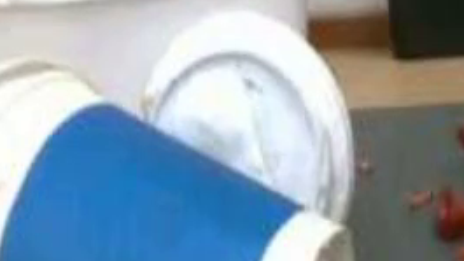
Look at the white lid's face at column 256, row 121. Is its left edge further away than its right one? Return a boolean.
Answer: true
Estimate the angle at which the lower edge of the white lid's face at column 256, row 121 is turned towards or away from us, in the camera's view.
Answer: towards us by 3°
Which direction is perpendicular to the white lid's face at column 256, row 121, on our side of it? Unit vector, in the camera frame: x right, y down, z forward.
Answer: [-0.17, -0.05, -0.98]
